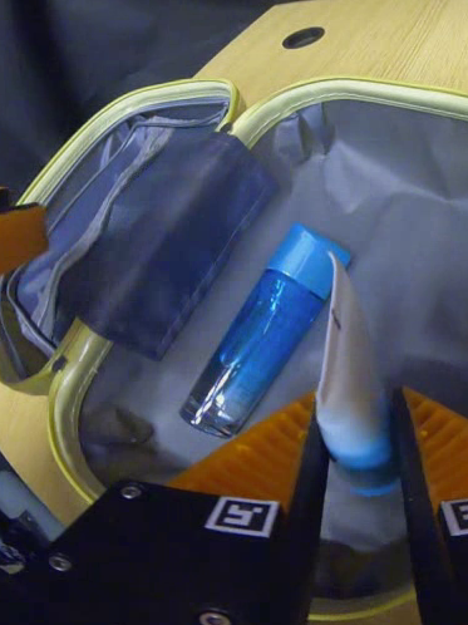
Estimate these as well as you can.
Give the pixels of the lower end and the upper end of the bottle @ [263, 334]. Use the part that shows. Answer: [204, 432] and [324, 237]
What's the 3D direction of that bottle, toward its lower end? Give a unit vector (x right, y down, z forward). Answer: x=-0.48, y=0.87, z=0.13
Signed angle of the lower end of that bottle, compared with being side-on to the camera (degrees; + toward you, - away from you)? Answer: -9
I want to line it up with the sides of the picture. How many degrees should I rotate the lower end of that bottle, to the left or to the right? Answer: Turn it right by 31 deg.
